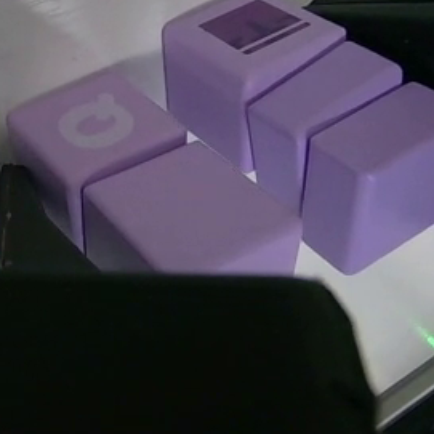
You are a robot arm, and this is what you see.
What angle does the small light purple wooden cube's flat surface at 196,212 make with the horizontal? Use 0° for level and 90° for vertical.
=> 85 degrees
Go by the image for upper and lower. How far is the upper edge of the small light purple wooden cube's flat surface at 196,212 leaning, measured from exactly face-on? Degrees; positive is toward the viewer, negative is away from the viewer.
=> -41
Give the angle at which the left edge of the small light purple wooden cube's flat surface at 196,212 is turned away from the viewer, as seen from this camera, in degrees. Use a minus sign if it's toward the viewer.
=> -6
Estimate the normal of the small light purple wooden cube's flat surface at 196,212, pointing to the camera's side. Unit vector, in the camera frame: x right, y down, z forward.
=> x=0.10, y=-0.65, z=-0.76
